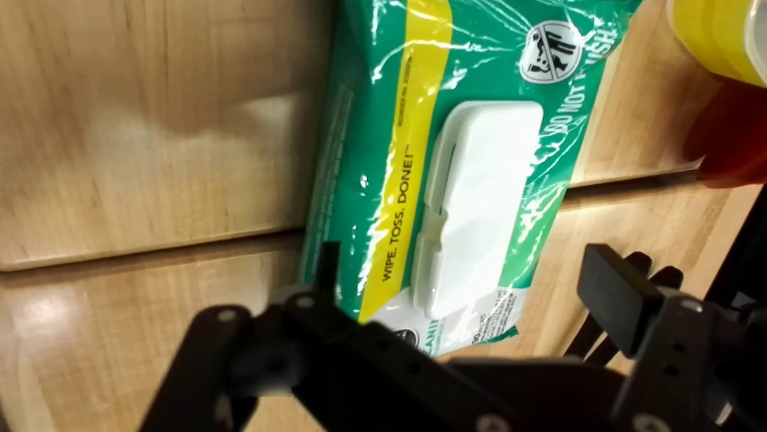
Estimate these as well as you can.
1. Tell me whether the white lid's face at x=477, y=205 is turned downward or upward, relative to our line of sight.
Down
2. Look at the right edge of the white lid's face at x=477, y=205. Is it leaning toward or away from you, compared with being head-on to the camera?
Away
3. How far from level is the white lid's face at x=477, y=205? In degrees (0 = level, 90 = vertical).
13 degrees
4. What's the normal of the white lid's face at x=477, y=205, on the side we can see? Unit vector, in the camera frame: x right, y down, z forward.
[0.58, 0.38, -0.72]
